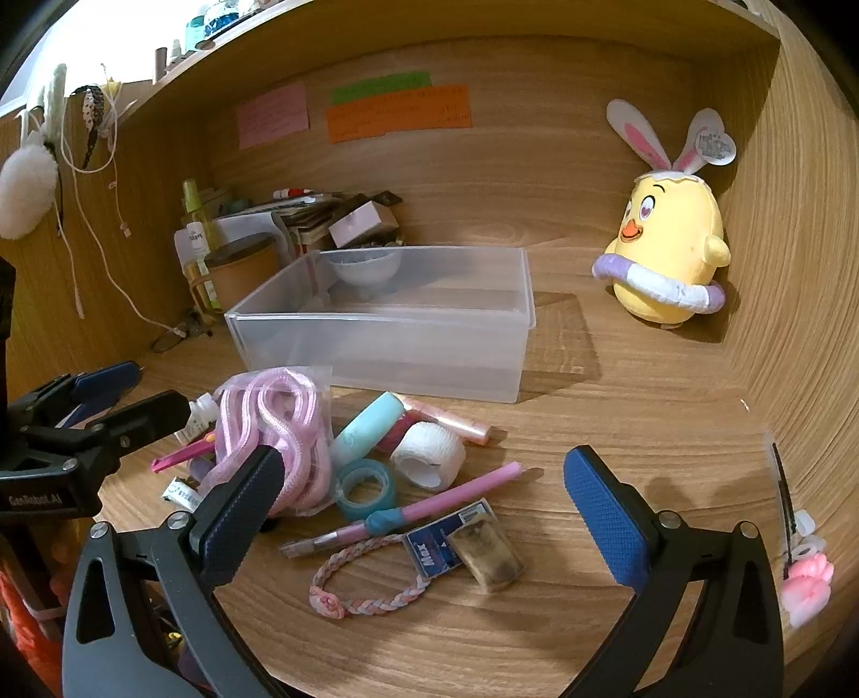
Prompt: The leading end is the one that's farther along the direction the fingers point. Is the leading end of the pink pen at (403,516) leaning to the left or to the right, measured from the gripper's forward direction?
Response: To the right

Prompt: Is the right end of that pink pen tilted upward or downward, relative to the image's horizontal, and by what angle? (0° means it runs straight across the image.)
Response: 20° upward

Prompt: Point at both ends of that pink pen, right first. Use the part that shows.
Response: (522,466) and (280,552)

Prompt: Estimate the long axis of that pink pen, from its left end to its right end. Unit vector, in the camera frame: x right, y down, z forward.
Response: [0.93, -0.31, 0.22]

